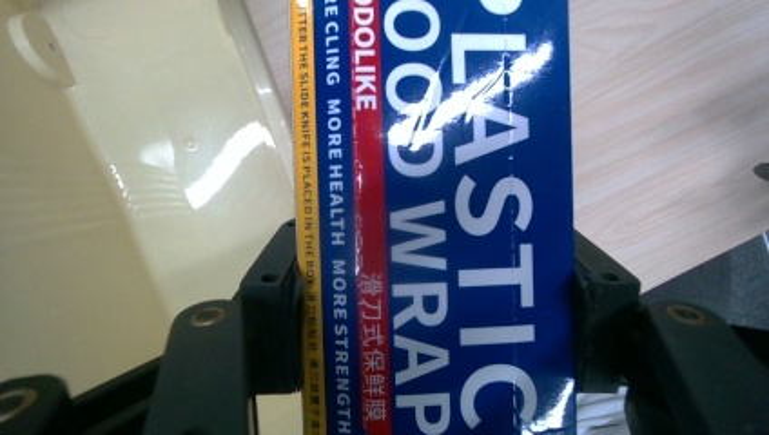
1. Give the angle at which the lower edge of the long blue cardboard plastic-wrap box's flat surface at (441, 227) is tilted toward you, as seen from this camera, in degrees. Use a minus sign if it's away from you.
-2
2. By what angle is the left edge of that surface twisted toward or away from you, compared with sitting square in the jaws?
toward me by 2°
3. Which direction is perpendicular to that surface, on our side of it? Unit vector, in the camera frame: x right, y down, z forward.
[0.03, 0.02, -1.00]
